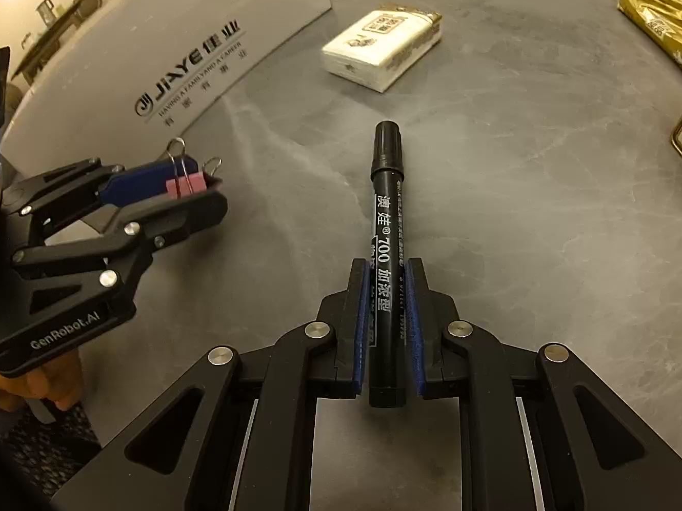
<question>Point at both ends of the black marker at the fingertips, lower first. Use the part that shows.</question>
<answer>(x=388, y=407) and (x=387, y=121)</answer>
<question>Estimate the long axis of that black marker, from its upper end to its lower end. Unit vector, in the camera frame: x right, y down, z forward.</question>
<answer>x=-0.07, y=0.93, z=-0.37</answer>
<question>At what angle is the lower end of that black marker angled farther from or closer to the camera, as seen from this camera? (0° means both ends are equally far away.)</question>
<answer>closer by 25°</answer>
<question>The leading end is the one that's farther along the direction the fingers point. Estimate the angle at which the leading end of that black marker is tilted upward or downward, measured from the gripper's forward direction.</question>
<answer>up by 41°</answer>
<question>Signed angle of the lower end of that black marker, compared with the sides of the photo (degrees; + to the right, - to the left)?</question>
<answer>0</answer>
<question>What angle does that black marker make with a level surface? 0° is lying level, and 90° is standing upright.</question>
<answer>3°</answer>
